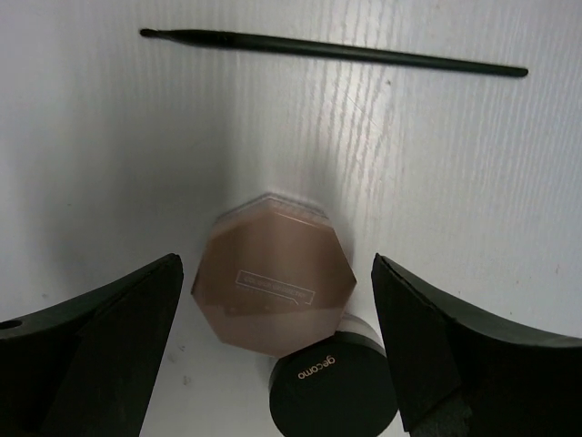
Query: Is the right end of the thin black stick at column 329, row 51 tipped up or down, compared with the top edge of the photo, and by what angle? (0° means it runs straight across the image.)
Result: down by 6°
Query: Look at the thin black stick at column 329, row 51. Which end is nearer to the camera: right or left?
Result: left
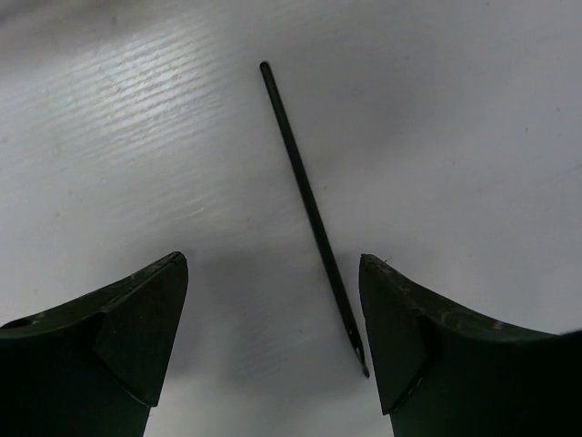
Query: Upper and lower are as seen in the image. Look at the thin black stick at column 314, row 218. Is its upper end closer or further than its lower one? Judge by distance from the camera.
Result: closer
